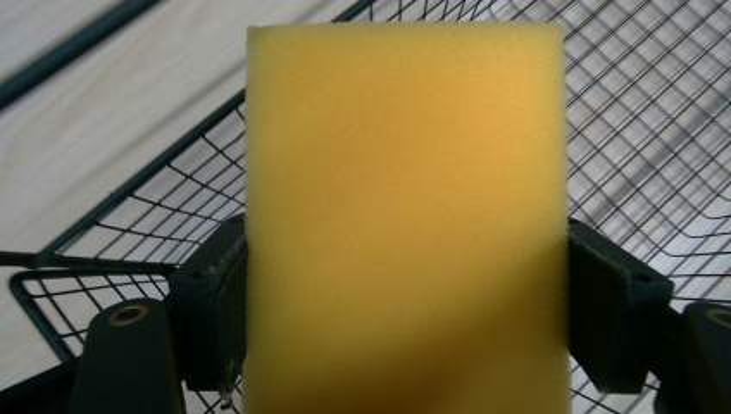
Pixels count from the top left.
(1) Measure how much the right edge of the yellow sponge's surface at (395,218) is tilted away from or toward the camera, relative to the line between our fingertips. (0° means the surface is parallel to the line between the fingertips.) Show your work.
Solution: Normal (right, down, forward): (0.00, 0.02, -1.00)
Line between the fingertips: (1.00, 0.01, 0.00)
Result: 0°.
